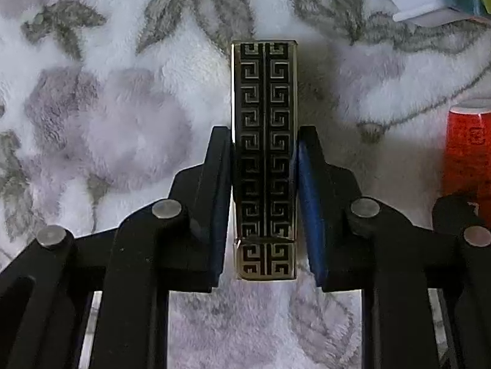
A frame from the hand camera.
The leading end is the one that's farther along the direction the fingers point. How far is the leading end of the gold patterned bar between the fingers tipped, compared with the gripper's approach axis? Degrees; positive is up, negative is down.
69
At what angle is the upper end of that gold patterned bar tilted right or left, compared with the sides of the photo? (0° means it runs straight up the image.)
1° left
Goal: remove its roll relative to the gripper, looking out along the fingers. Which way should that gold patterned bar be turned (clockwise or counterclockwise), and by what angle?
turn it 1° clockwise
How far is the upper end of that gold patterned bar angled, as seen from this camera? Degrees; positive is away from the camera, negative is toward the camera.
-14
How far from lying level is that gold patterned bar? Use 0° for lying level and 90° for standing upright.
1°
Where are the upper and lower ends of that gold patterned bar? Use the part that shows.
(262,40) and (266,280)
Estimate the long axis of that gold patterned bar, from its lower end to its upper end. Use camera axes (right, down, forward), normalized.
(-0.02, -0.96, -0.27)
